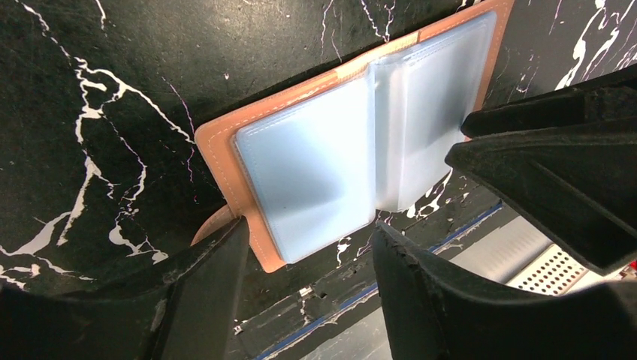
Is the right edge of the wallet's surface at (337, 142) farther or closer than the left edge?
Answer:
Farther.
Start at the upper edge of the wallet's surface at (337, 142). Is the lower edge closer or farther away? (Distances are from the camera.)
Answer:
Farther away.
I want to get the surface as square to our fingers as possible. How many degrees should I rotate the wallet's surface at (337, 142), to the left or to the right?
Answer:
Turn it left by 30 degrees.
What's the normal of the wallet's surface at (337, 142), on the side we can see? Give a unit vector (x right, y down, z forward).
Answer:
(0.51, 0.55, -0.66)
